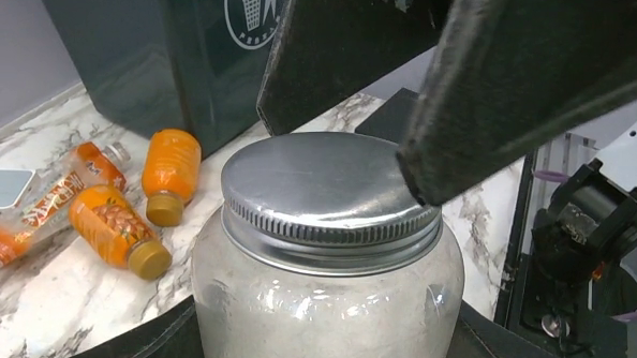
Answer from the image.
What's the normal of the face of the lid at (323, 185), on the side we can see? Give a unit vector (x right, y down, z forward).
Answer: x=0.01, y=-0.87, z=-0.49
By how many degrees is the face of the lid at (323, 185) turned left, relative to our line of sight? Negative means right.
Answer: -2
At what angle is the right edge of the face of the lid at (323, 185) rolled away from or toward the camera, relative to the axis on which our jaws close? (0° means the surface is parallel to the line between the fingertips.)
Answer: 3° away
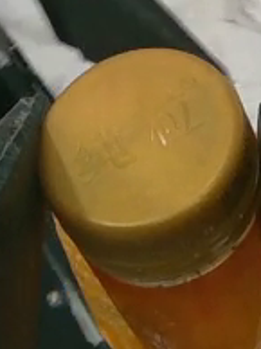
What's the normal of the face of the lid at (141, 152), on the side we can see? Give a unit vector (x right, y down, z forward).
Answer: x=-0.23, y=-0.45, z=-0.86
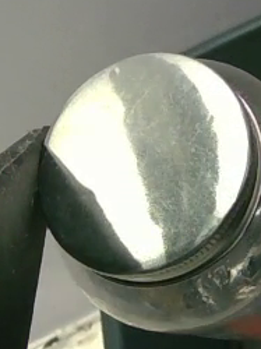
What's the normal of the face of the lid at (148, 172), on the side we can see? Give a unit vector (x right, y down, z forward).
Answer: x=-0.42, y=-0.26, z=-0.87
